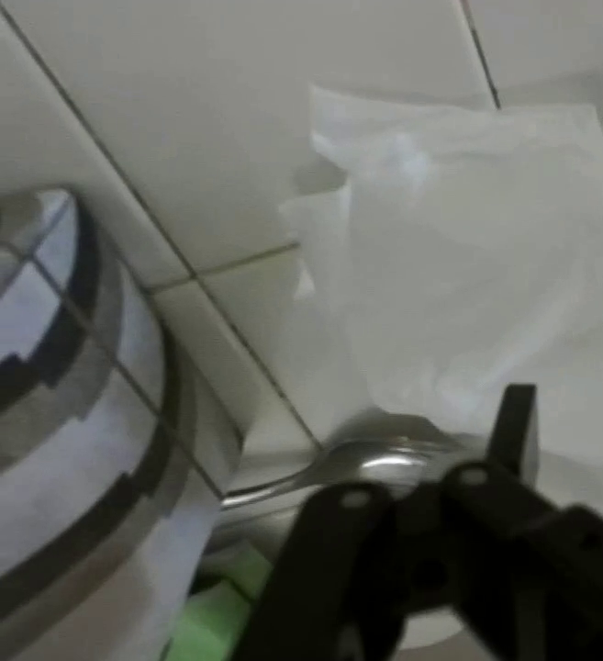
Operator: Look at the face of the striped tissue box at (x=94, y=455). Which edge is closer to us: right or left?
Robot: The left edge.
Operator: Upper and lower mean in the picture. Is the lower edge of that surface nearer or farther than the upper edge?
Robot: Nearer.
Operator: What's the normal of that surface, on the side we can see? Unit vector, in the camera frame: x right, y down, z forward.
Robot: (0.91, -0.26, -0.32)
